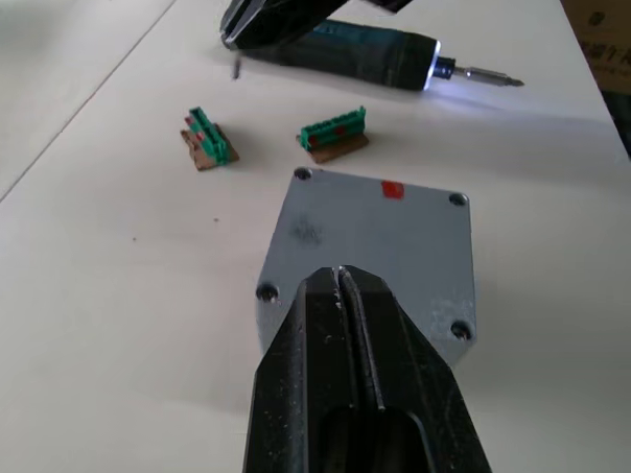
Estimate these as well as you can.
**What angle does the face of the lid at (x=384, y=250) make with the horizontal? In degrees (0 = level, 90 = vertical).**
0 deg

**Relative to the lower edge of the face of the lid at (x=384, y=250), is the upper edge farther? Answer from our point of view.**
yes

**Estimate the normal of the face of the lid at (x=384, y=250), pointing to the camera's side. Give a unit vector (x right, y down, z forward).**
(0.06, -0.62, -0.78)

